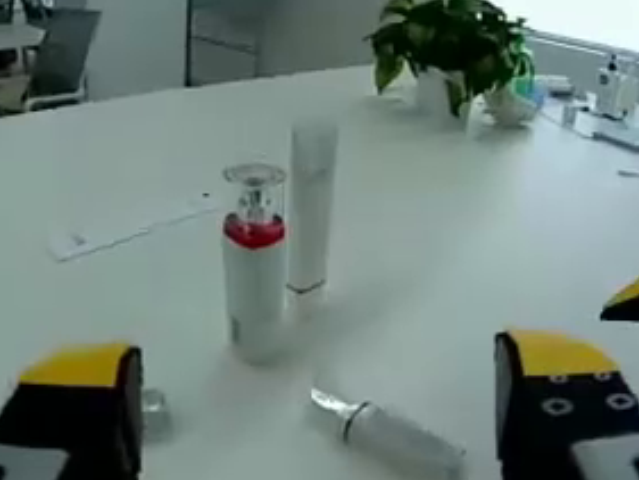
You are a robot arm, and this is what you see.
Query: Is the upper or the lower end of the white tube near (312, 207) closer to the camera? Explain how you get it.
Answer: Ends: lower (309, 295); upper (315, 119)
Axis, upper to lower (right, down, forward): x=-0.04, y=0.85, z=0.53
Result: Upper
